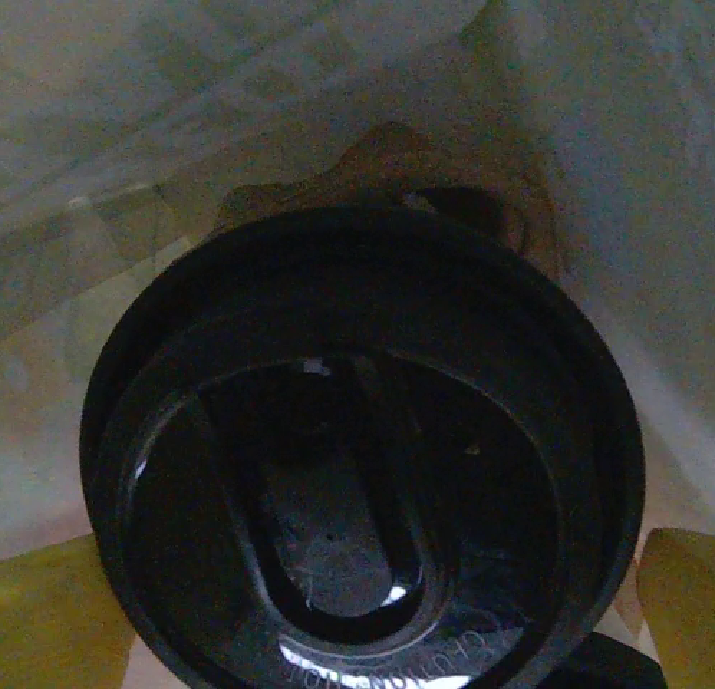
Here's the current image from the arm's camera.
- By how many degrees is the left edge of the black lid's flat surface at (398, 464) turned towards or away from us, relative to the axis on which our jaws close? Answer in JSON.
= {"direction": "towards", "degrees": 1}
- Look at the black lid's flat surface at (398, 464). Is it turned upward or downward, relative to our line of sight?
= down
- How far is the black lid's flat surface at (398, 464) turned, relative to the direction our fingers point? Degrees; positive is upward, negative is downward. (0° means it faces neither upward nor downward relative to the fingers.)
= 11
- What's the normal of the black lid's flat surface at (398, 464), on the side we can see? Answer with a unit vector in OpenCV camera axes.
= [-0.03, 0.25, -0.97]
